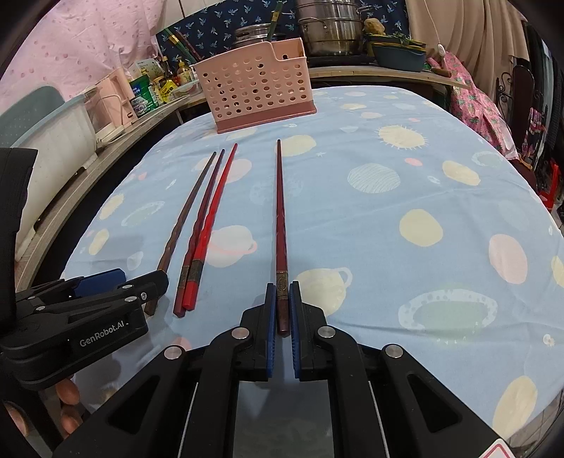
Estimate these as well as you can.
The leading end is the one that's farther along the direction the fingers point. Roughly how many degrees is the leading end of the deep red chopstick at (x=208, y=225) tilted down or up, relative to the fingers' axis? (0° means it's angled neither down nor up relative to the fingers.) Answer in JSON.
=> {"direction": "up", "degrees": 34}
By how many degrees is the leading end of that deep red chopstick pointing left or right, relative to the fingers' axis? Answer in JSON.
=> {"direction": "left", "degrees": 1}
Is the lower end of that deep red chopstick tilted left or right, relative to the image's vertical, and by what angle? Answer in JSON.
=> {"direction": "left", "degrees": 16}
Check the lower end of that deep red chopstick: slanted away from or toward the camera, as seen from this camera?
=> Toward
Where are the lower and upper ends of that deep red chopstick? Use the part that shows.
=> (x=187, y=310) and (x=236, y=143)
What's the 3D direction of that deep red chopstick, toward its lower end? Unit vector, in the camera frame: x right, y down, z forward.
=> x=0.01, y=0.72, z=-0.69
